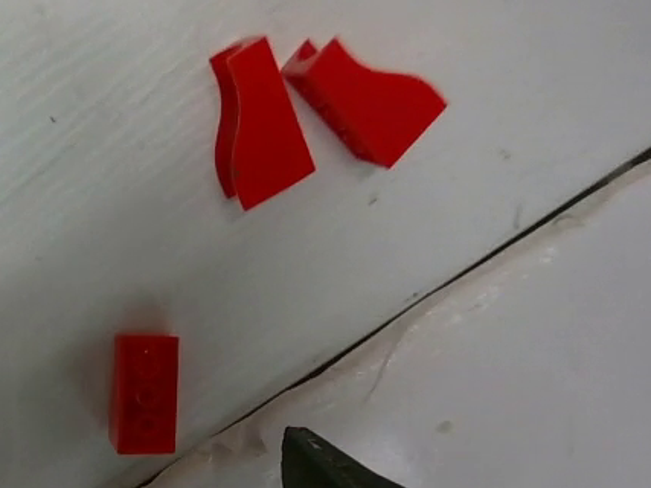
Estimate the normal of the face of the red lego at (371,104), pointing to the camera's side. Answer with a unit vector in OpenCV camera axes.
x=0.35, y=0.30, z=-0.89
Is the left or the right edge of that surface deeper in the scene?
Right
